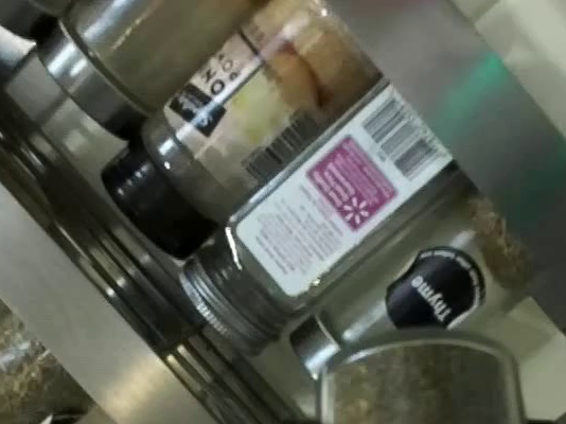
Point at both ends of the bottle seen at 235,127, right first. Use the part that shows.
341,21 and 136,225
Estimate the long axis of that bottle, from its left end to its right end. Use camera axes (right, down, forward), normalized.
[0.73, -0.67, -0.12]
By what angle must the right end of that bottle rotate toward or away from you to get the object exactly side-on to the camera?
turn it 6° away from me
